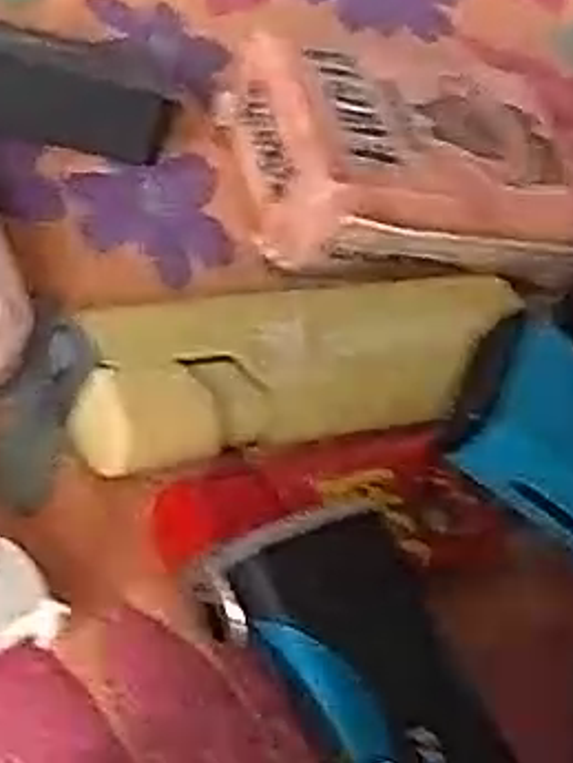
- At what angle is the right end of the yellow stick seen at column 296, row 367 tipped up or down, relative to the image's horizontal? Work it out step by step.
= Ends: right column 528, row 327; left column 64, row 410
Result: up by 10°
